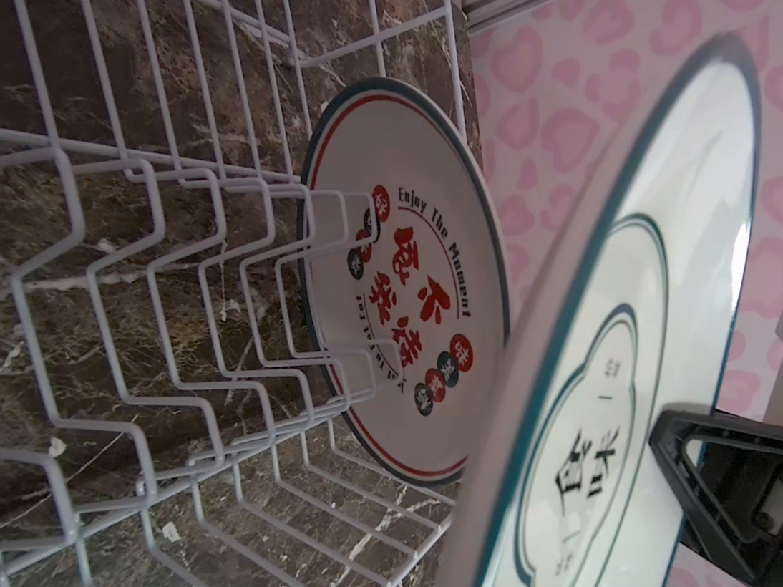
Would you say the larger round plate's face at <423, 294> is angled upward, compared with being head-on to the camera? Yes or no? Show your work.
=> Normal (right, down, forward): x=-0.83, y=0.16, z=-0.53
Result: no
